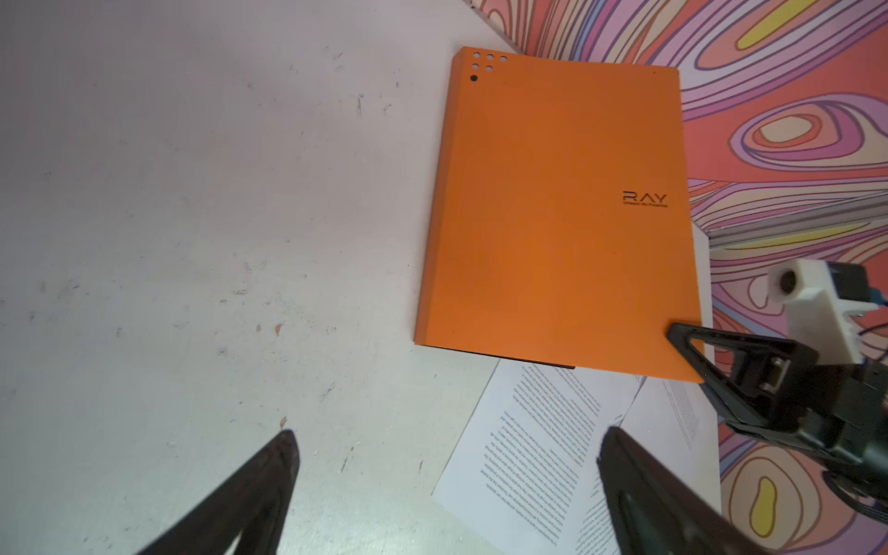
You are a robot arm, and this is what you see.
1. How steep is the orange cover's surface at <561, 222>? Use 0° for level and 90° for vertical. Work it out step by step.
Normal (right, down, forward): x=-0.04, y=-0.21, z=-0.98
Up: x=0.53, y=-0.14, z=-0.84
Result: 34 degrees
